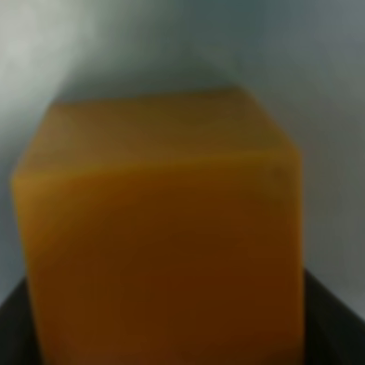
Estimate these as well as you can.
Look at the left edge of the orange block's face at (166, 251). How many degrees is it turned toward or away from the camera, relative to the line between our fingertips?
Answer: 1° away
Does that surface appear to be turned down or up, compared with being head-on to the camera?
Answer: down
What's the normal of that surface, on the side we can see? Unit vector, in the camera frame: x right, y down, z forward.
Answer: [0.08, 0.39, -0.92]
